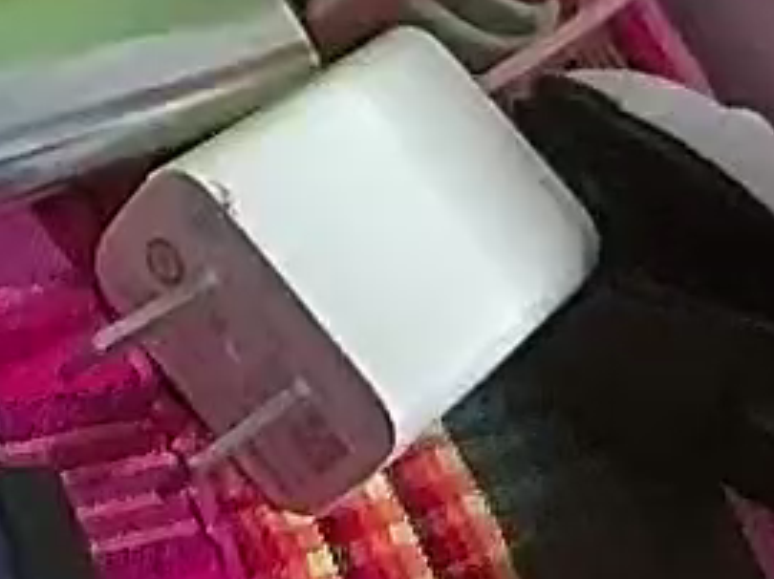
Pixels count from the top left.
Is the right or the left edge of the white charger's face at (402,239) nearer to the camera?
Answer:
left
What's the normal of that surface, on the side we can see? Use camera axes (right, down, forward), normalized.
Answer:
(0.56, -0.48, -0.68)
